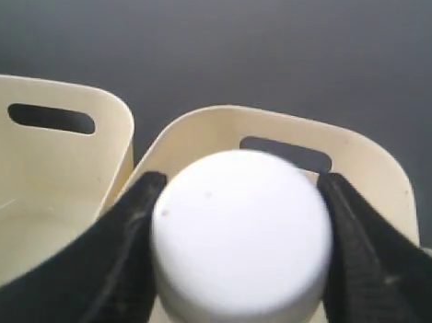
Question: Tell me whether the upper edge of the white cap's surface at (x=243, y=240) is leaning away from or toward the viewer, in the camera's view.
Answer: Away.

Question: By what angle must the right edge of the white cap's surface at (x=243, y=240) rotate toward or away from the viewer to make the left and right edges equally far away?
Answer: Turn it 5° toward the viewer.

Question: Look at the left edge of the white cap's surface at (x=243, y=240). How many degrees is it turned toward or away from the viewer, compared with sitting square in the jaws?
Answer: 3° toward.

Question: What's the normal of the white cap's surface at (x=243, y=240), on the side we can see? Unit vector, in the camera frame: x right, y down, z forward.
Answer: [0.03, -0.59, -0.81]

